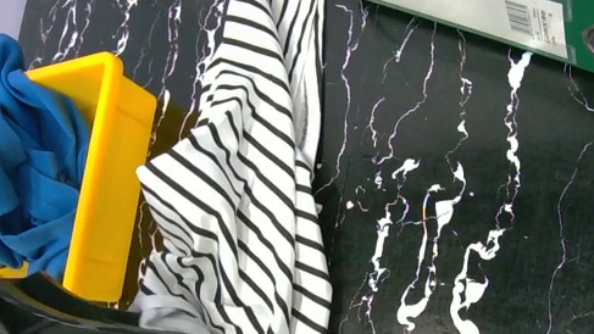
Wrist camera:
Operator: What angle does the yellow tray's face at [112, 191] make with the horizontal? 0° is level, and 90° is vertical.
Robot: 76 degrees
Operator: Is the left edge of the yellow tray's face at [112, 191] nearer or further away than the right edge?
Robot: Nearer
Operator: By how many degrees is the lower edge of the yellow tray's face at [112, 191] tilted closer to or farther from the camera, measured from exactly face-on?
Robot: 2 degrees farther
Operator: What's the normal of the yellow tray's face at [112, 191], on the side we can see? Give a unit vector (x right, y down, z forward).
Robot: [0.91, 0.03, -0.42]
